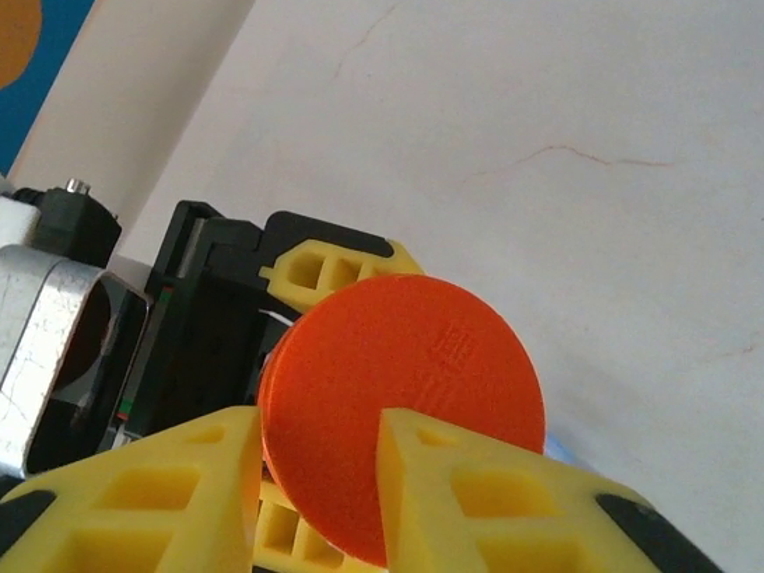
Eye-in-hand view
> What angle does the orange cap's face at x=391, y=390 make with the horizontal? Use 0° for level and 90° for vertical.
45°
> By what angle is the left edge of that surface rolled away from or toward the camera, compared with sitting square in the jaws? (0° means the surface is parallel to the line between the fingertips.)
toward the camera by 8°
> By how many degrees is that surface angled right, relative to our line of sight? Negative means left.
15
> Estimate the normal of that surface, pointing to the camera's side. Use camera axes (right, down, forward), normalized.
x=0.24, y=-0.20, z=-0.95
